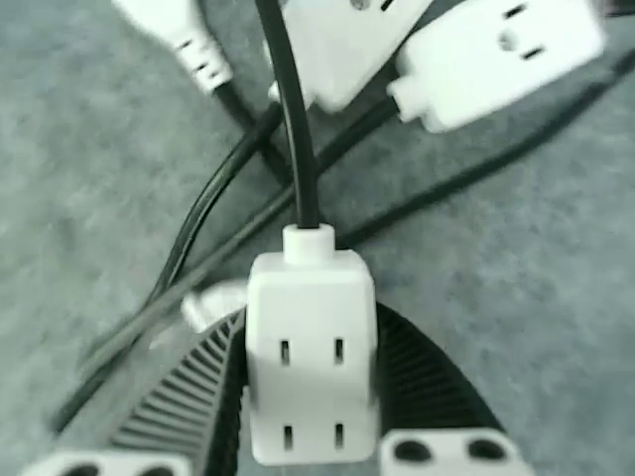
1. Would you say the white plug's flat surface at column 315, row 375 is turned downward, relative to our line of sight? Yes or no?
yes
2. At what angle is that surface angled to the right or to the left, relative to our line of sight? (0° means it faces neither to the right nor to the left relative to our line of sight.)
0°
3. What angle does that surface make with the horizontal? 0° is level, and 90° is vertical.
4°
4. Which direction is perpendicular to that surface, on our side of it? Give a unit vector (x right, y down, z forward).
[0.00, 0.16, -0.99]
